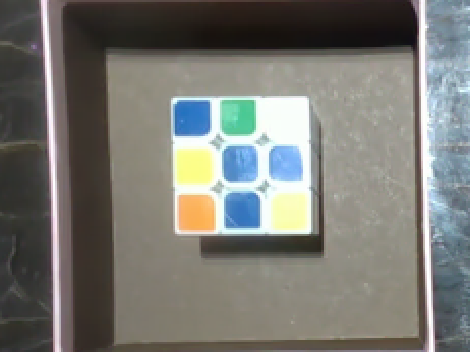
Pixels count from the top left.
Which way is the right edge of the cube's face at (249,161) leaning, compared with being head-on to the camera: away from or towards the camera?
Towards the camera.
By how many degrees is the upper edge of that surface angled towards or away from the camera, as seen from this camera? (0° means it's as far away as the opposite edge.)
Away from the camera by 7 degrees.
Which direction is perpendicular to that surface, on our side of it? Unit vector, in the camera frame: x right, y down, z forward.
x=-0.17, y=-0.10, z=-0.98
